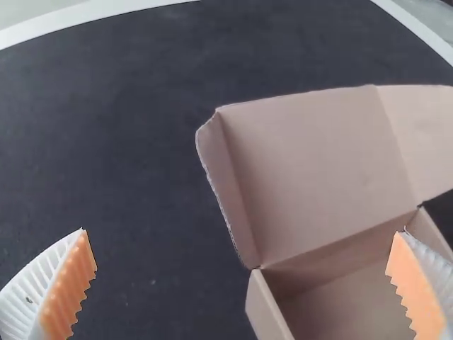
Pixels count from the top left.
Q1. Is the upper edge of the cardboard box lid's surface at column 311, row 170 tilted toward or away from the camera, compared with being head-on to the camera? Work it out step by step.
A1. Normal (right, down, forward): x=0.23, y=-0.23, z=-0.95
Result: away

